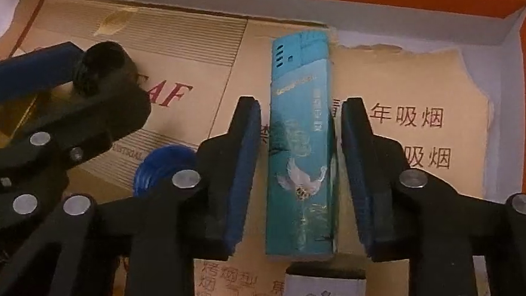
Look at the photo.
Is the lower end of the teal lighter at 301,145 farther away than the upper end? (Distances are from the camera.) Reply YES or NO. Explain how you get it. Ends: lower 300,258; upper 302,30
Axis, upper to lower (right, down, forward): (-0.05, 0.97, -0.22)
Result: NO
